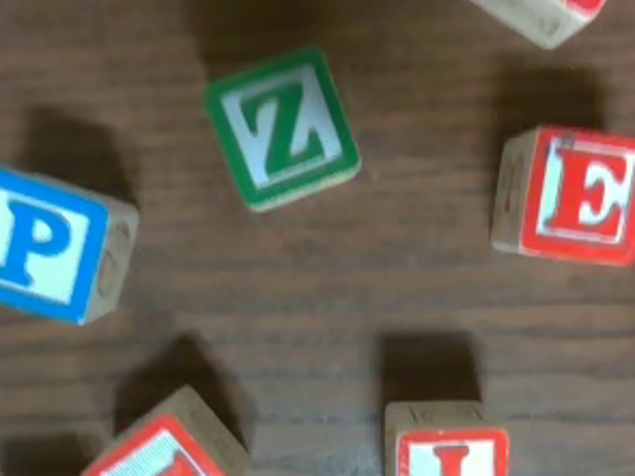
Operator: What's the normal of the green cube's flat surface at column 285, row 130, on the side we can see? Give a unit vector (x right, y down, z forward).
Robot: (0.00, 0.03, -1.00)
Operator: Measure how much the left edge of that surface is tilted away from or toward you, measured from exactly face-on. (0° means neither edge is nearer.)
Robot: Away from me by 2°.
